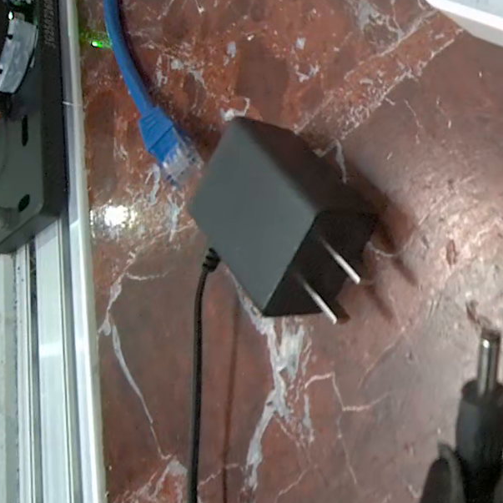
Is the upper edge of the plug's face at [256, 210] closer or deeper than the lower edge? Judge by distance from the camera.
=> Deeper.
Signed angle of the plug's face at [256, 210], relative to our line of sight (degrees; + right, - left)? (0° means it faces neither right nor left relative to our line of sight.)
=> -49
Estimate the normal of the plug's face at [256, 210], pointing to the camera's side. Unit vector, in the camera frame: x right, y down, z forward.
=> x=-0.76, y=-0.09, z=-0.65
